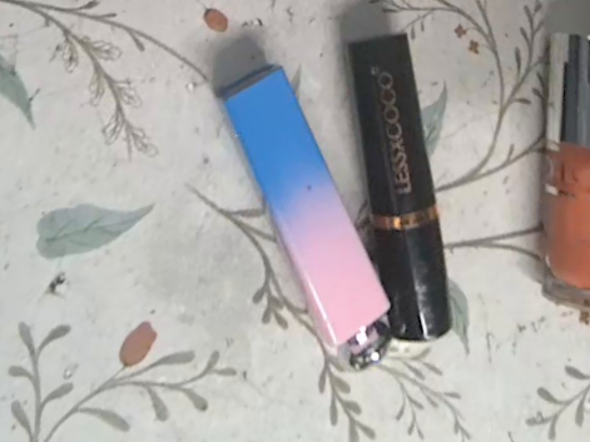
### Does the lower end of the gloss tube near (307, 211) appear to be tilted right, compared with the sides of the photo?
Yes.

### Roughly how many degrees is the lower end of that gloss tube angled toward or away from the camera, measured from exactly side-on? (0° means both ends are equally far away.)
16 degrees away from the camera.

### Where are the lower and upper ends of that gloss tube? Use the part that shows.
(373, 364) and (249, 76)

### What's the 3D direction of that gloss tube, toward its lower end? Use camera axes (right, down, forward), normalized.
[0.43, 0.86, 0.27]

